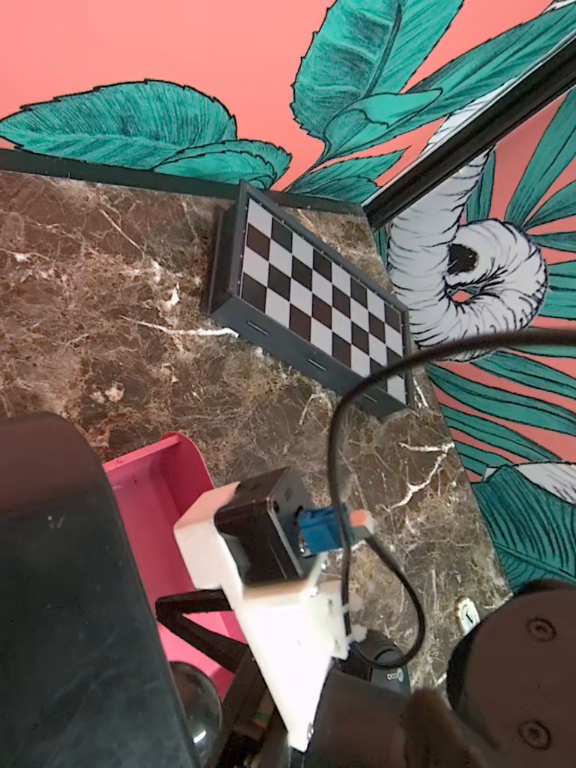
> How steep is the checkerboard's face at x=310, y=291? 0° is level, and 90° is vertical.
0°
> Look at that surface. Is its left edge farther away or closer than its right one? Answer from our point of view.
closer
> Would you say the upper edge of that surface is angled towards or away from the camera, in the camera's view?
away from the camera
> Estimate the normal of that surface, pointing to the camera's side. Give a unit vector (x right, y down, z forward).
x=0.70, y=-0.36, z=-0.61
